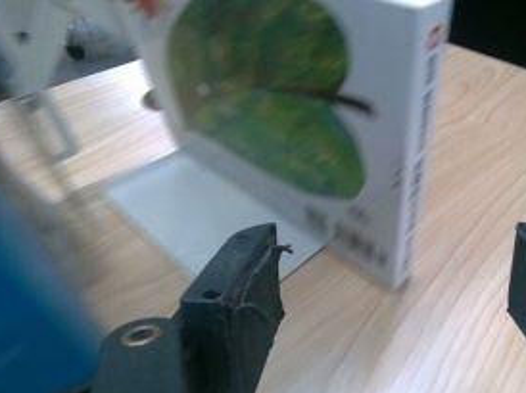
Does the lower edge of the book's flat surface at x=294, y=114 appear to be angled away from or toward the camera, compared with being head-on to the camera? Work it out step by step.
Normal (right, down, forward): x=-0.74, y=0.49, z=-0.46
Result: Away.
